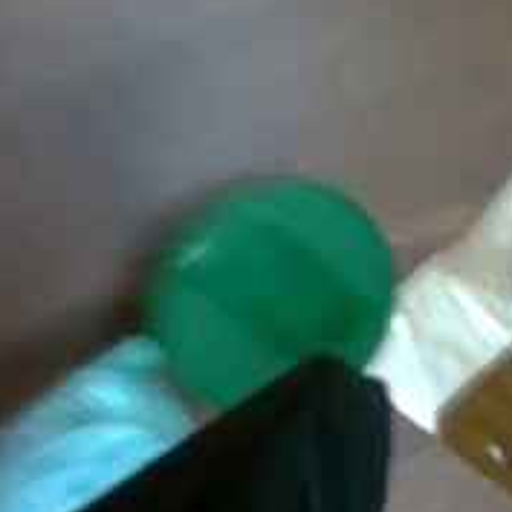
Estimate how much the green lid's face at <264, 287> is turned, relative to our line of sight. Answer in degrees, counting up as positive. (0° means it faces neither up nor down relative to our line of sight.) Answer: -5
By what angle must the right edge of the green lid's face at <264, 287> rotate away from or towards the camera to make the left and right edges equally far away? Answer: turn it towards the camera by 9°
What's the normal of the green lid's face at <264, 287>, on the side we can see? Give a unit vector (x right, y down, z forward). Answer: x=0.14, y=0.06, z=-0.99
